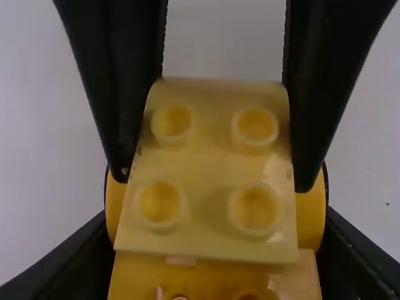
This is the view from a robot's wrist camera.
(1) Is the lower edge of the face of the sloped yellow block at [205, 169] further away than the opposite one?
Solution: nope
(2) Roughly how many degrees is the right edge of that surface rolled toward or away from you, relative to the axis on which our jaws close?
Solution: toward me by 4 degrees
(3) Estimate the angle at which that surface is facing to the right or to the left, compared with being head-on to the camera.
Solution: to the left by 6 degrees
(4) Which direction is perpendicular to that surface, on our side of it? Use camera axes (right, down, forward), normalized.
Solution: (-0.11, -0.31, -0.94)
